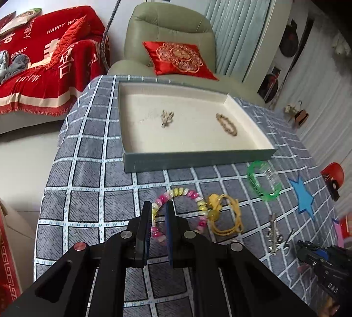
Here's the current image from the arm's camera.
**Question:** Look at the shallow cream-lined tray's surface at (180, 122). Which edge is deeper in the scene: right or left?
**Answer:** the right edge

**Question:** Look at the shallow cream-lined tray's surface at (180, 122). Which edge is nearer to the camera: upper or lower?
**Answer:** the lower edge

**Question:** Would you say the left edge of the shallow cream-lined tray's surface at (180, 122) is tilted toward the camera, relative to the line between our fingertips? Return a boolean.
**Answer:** true

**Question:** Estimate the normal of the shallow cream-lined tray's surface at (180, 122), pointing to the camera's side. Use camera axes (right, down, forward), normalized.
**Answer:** (0.27, -0.64, -0.72)

